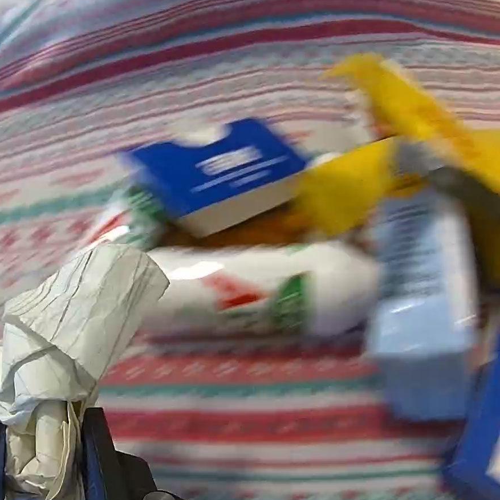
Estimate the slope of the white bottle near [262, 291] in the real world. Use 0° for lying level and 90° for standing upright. 4 degrees
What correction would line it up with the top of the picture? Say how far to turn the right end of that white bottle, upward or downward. turn it 2 degrees upward
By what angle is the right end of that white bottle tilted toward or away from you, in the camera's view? 3 degrees toward me
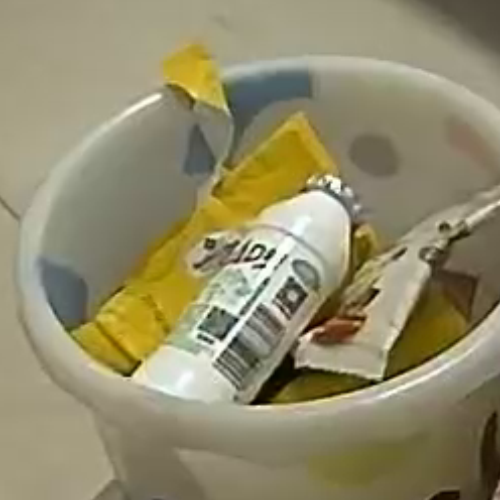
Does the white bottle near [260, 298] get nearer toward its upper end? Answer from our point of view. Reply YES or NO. NO
